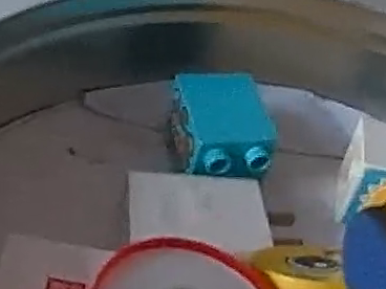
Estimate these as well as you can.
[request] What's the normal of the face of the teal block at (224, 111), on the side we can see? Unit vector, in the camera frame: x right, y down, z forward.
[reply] x=0.15, y=-0.71, z=-0.69
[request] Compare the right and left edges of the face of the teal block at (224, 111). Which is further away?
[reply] the right edge
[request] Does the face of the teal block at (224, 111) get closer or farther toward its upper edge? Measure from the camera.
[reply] farther
